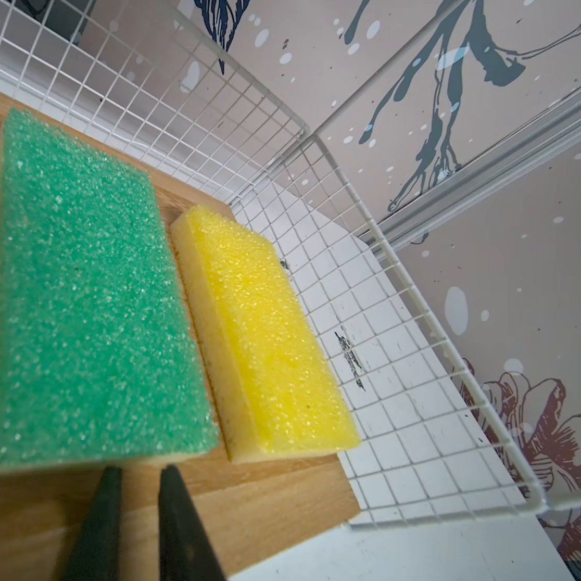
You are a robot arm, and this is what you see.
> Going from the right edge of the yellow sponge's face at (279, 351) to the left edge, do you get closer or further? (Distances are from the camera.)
closer
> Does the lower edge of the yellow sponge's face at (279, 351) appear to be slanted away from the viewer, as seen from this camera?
no
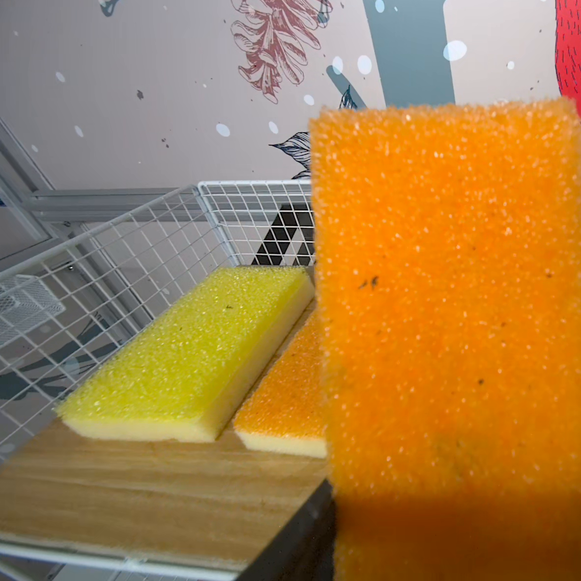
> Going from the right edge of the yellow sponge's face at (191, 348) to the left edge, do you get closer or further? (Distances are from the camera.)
further
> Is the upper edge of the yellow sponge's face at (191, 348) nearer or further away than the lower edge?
further away
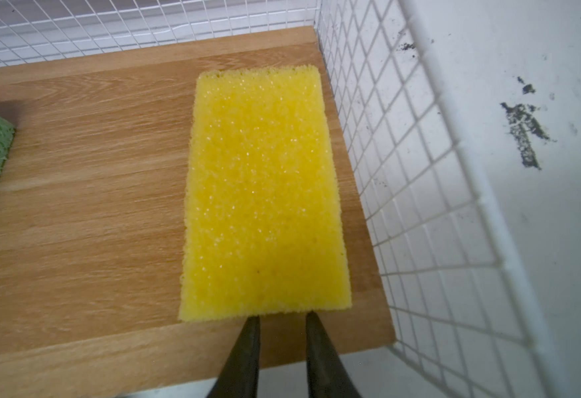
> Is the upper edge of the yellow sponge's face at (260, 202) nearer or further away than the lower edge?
further away
